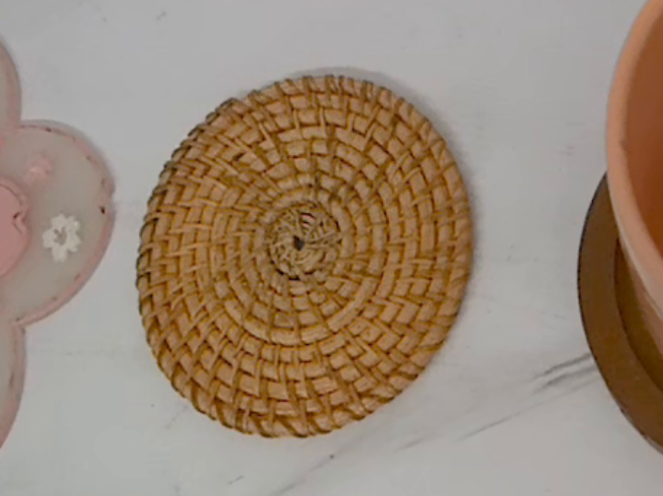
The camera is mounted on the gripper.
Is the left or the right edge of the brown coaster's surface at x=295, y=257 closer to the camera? The right edge.
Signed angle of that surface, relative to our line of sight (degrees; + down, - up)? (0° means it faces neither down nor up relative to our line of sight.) -18
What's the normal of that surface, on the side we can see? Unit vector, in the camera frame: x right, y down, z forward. [-0.36, -0.30, -0.88]
